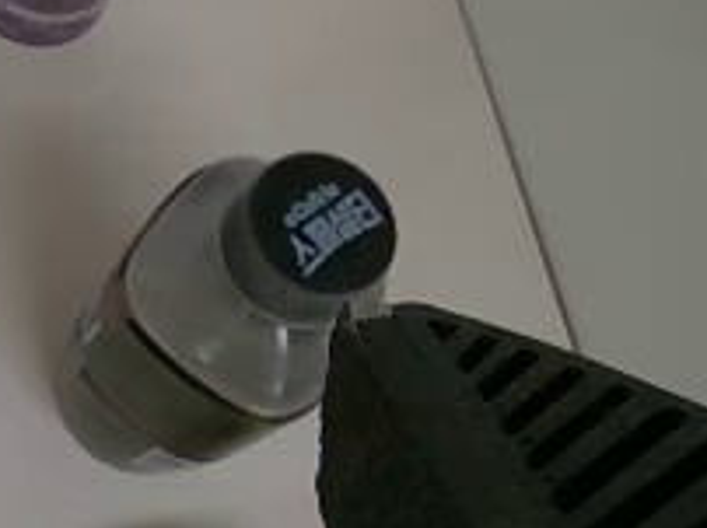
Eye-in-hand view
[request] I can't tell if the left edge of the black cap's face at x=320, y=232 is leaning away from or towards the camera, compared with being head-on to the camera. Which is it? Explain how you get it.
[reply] Normal (right, down, forward): [0.41, -0.33, -0.85]
Result: Towards the camera
